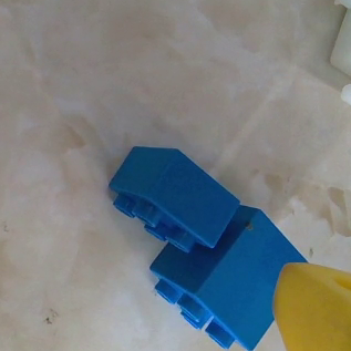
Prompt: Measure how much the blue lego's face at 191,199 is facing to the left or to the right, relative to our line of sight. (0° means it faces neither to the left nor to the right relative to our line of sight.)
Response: 32° to the right

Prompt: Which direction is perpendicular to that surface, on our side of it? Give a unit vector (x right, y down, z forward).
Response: [0.51, 0.07, -0.86]

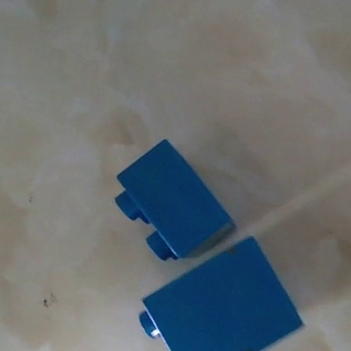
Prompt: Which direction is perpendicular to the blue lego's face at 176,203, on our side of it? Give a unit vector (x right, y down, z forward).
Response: [-0.22, -0.19, -0.96]

